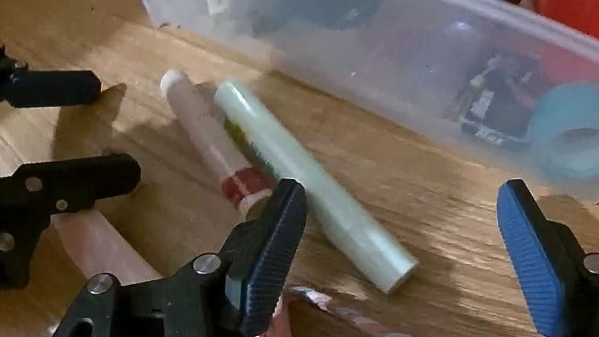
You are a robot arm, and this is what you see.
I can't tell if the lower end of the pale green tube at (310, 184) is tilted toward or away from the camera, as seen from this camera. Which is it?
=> toward the camera
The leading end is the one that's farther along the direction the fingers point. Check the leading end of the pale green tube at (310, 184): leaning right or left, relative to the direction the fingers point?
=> left
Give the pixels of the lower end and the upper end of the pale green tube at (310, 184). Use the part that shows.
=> (403, 280) and (225, 81)
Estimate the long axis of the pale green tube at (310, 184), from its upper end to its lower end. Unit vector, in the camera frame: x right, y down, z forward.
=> [0.57, 0.65, -0.50]
